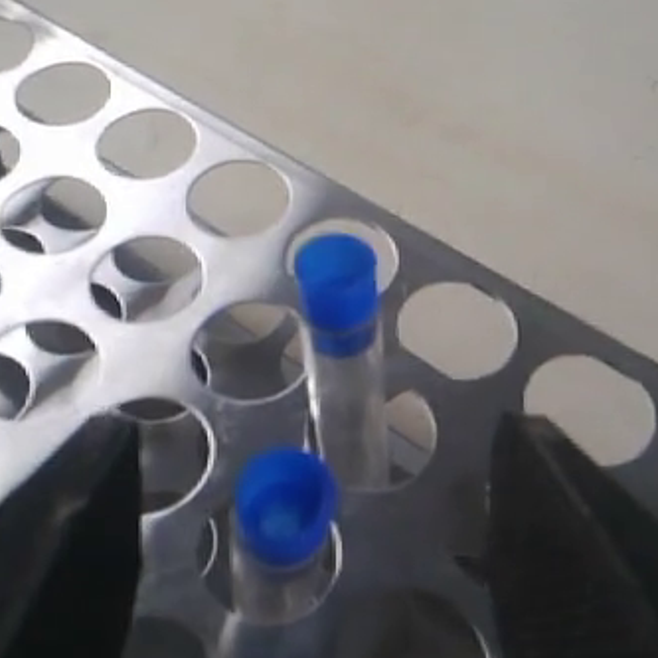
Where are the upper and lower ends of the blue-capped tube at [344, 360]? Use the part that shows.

[334, 234] and [354, 491]

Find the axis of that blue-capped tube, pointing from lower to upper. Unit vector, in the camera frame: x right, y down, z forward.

[-0.06, -0.71, -0.70]

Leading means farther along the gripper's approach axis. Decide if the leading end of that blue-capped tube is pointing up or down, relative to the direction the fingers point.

Down

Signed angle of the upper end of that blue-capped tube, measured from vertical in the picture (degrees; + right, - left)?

-5

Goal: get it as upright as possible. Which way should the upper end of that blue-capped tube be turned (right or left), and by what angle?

Turn it 7 deg right

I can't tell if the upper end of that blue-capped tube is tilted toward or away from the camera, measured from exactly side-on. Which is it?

Toward

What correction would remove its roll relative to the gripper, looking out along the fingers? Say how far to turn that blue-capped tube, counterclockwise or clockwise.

Turn it 6 deg clockwise

